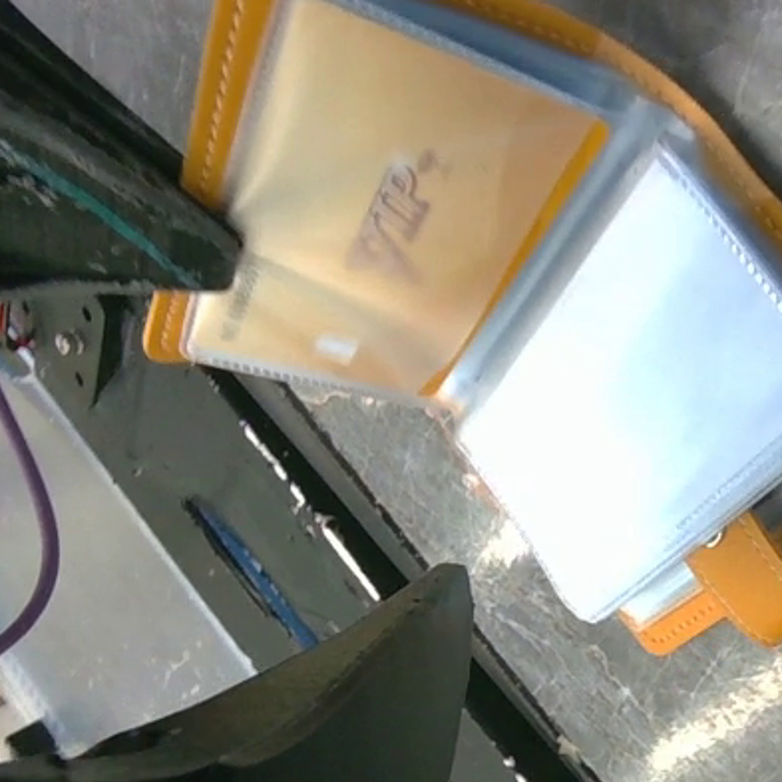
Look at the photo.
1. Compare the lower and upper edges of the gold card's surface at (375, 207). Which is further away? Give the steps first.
Normal (right, down, forward): x=0.09, y=0.76, z=-0.64
Result: lower
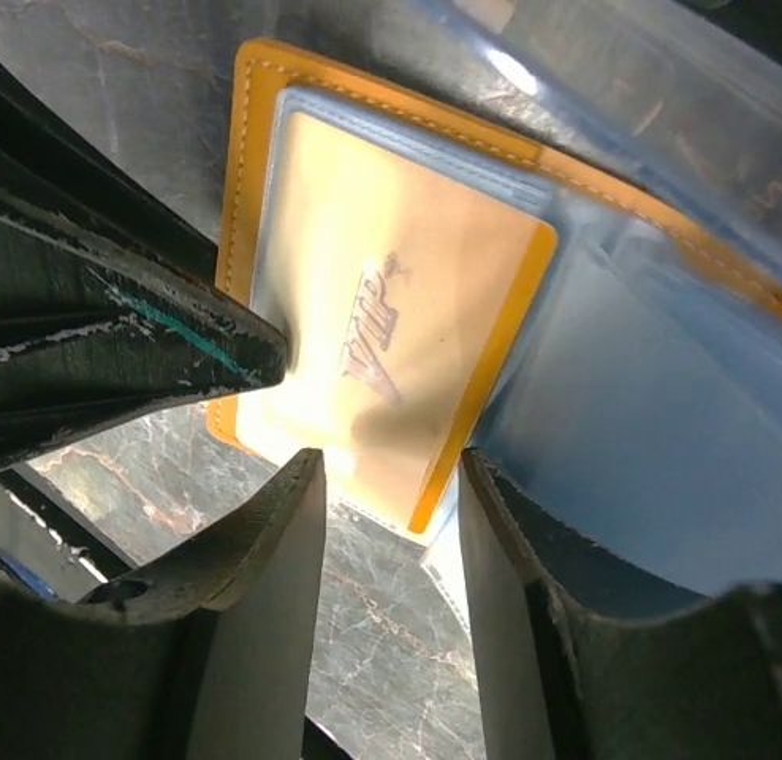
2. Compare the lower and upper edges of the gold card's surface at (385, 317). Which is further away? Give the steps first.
Normal (right, down, forward): x=-0.46, y=0.46, z=-0.76
Result: lower
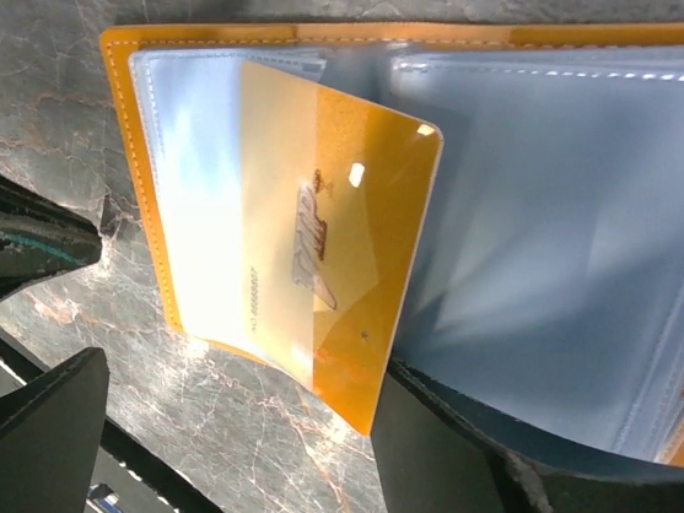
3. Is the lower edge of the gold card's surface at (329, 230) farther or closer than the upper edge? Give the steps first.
Normal (right, down, forward): x=-0.67, y=0.34, z=-0.66
Result: farther
